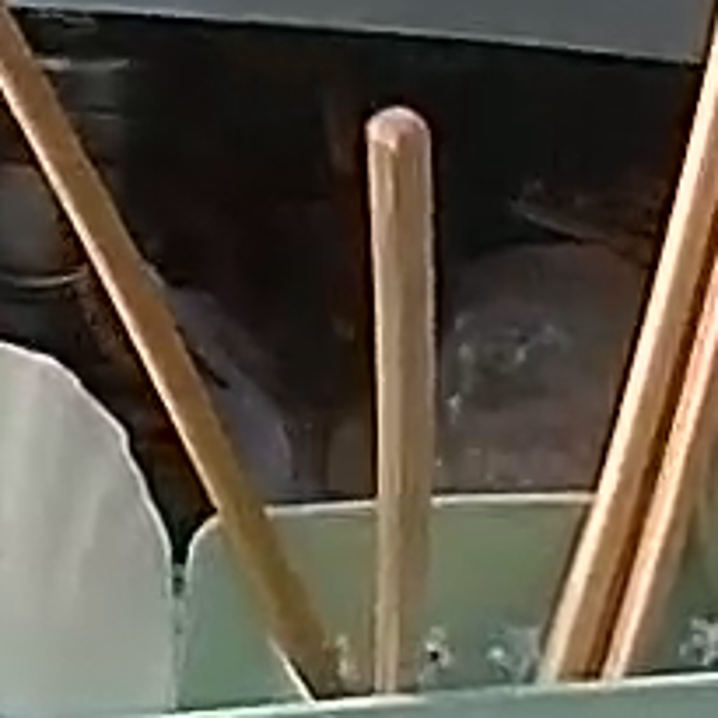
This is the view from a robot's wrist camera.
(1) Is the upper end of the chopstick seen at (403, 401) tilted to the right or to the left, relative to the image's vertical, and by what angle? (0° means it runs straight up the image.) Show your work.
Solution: Ends: upper (400, 110); lower (396, 692)
Result: 0°
